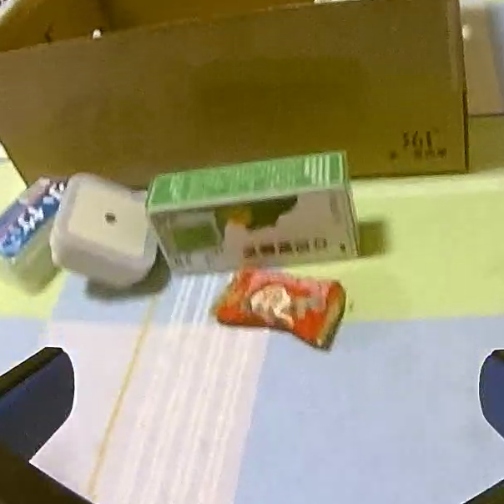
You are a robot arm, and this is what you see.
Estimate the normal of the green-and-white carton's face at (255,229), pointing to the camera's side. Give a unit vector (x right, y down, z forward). x=-0.10, y=0.69, z=-0.71
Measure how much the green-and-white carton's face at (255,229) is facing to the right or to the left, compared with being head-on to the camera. 7 deg left
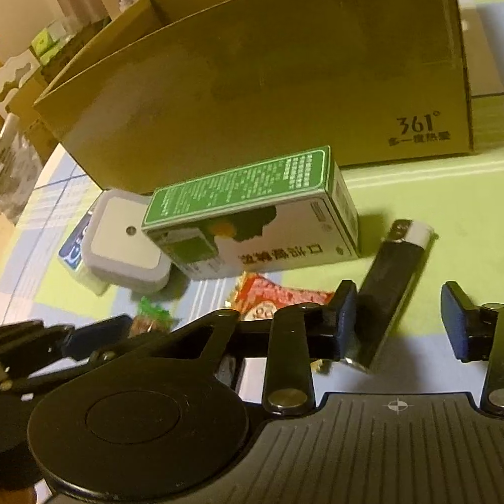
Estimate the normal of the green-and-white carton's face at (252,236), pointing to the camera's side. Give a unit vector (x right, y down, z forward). x=-0.18, y=0.81, z=-0.57
